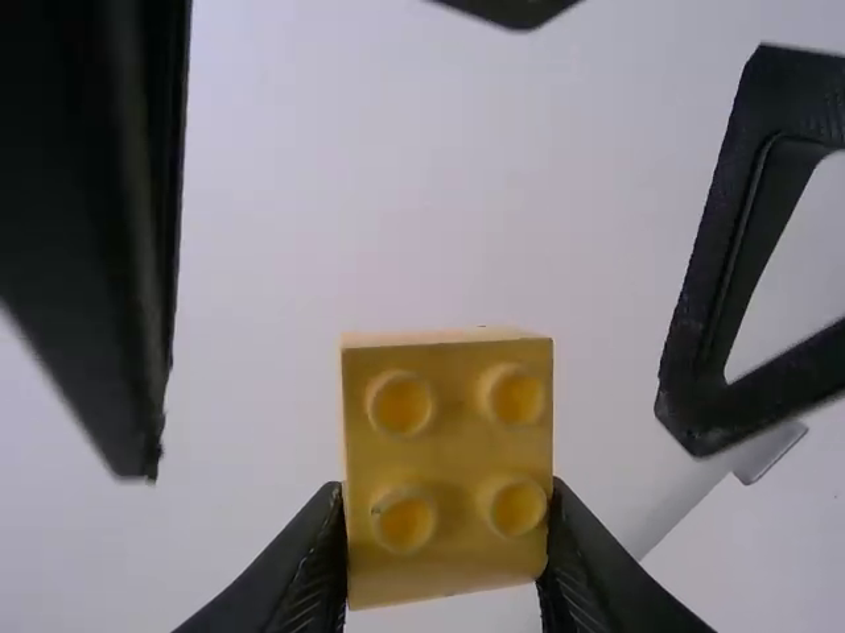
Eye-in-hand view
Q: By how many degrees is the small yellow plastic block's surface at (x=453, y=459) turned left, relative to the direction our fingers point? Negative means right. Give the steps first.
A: Normal (right, down, forward): x=0.06, y=0.09, z=-0.99
Fingers: x=0.02, y=-0.43, z=0.90
Result: -5
